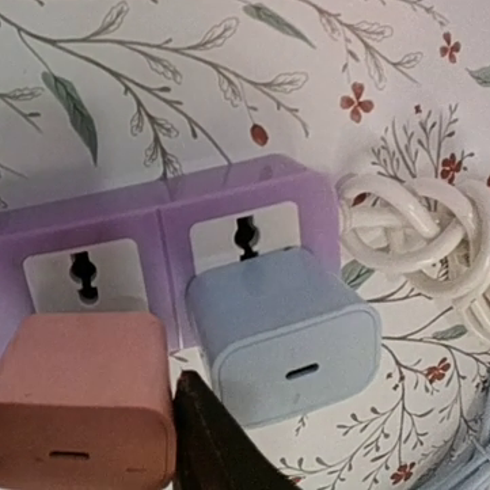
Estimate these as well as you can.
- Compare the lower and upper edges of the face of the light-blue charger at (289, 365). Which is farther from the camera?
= The lower edge
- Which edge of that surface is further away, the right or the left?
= The right edge
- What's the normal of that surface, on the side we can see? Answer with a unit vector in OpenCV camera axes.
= [0.28, 0.34, -0.90]
